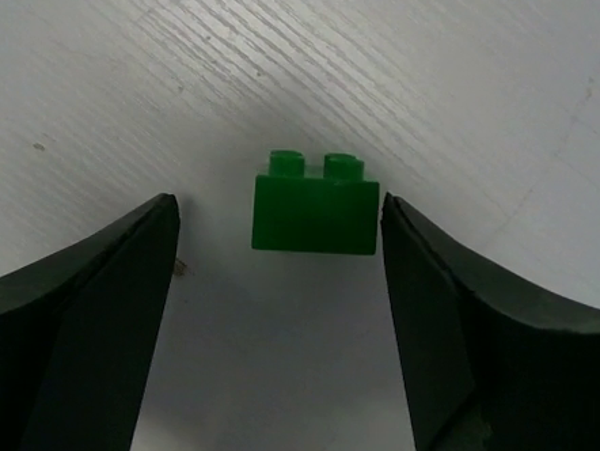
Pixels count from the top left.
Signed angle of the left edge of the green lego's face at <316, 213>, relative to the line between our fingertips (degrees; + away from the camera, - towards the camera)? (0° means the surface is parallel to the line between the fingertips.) -1
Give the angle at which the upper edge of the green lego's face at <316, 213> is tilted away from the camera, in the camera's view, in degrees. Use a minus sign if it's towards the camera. -10
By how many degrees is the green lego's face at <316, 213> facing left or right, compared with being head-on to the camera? 3 degrees right
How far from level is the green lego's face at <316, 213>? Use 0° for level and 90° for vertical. 1 degree
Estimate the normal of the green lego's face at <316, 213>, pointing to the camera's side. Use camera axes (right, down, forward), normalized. [0.02, 0.20, -0.98]
